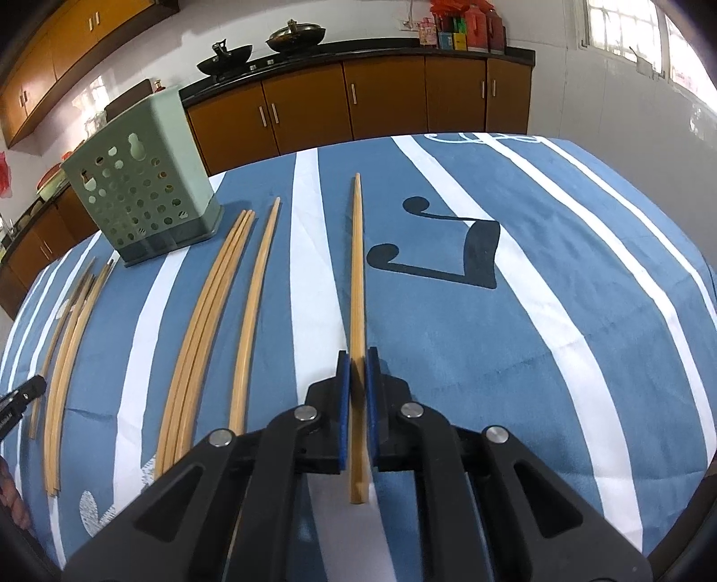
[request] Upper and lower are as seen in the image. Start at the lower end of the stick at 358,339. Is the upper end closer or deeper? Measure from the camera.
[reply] deeper
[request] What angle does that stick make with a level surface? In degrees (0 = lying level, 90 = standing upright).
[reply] 0°
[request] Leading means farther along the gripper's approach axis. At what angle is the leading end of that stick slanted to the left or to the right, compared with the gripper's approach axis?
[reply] 0°
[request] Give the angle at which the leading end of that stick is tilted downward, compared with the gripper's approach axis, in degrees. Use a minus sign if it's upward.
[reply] -35
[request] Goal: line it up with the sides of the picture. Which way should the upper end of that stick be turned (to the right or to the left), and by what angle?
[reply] 0°
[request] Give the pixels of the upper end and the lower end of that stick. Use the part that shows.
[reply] 357,173 and 358,503
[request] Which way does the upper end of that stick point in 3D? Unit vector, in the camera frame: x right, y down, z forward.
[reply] (-0.01, -0.76, 0.65)
